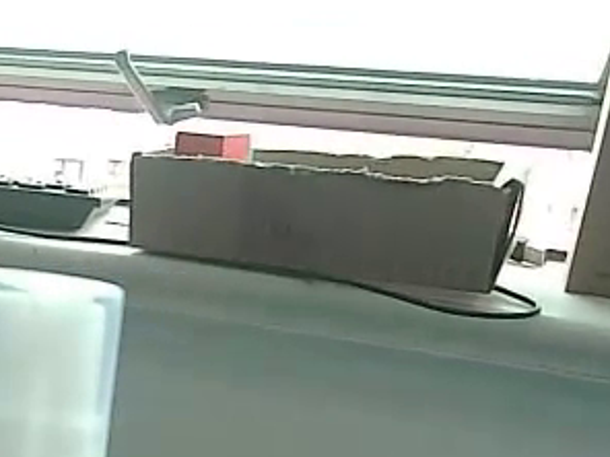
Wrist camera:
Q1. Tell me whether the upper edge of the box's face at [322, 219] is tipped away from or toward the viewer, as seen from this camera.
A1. Toward.

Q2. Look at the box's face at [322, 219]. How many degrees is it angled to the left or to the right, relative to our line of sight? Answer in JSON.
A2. {"direction": "left", "degrees": 15}

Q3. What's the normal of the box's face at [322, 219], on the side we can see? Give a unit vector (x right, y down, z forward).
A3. [-0.27, 0.24, -0.93]

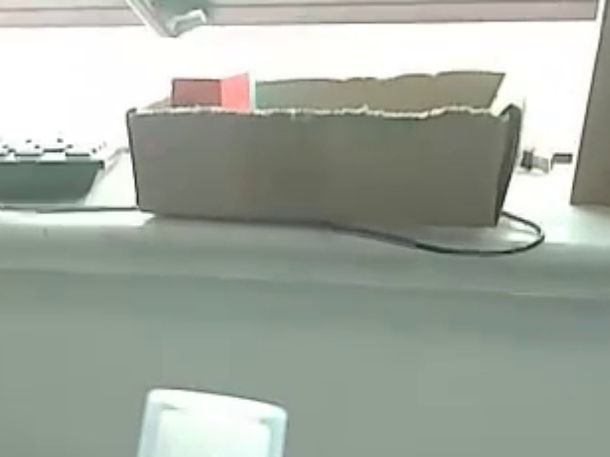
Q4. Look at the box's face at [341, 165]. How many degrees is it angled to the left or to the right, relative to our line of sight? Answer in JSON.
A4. {"direction": "left", "degrees": 15}

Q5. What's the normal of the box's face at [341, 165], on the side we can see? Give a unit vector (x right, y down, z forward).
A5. [-0.27, 0.37, -0.89]

